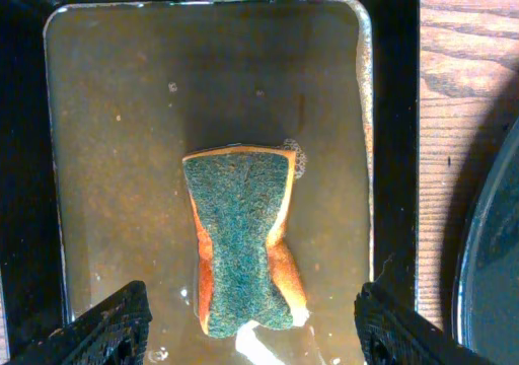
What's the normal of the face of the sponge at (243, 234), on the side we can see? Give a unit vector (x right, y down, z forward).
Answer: x=0.01, y=0.07, z=-1.00
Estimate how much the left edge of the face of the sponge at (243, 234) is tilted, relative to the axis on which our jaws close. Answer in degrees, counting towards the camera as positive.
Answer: 0
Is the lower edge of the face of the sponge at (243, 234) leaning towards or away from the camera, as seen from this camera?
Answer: Away.
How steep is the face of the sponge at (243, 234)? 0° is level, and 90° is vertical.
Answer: 2°.
